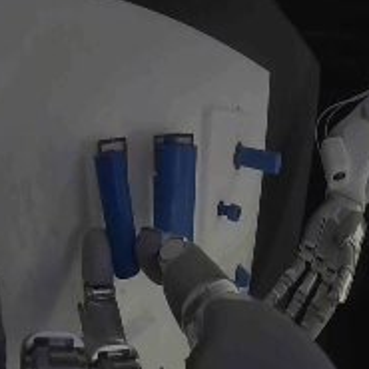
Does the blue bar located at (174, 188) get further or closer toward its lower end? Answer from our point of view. further
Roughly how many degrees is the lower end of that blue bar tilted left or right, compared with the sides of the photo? 1° left
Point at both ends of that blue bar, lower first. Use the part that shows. (173, 240) and (175, 136)
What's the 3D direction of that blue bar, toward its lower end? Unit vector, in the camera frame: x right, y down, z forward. x=-0.03, y=0.98, z=0.19
